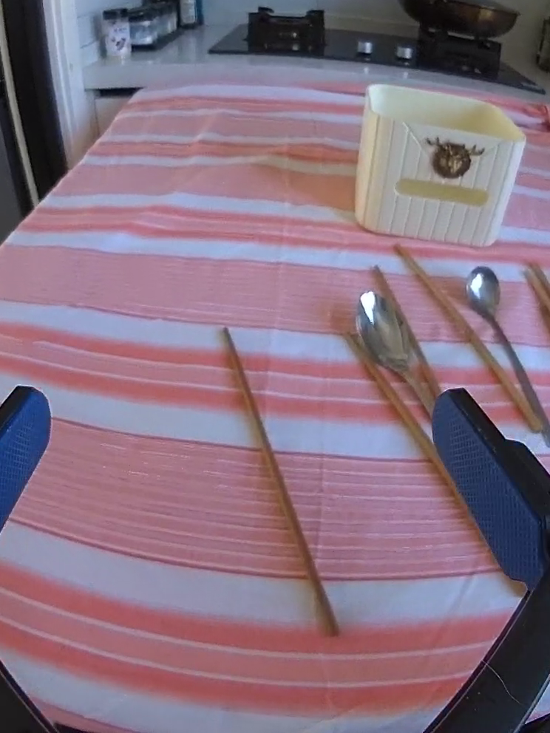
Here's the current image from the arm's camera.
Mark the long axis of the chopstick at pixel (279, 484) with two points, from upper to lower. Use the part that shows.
(224, 327) and (336, 635)
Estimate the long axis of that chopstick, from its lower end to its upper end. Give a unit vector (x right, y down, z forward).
[-0.31, -0.74, 0.60]
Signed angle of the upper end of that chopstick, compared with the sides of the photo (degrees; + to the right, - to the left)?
-20
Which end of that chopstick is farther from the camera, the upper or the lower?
upper
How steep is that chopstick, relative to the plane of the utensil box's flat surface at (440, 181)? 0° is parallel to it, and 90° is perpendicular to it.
62°
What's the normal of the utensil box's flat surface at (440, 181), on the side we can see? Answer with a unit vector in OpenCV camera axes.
[-0.17, 0.76, -0.62]
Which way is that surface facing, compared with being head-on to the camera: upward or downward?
down
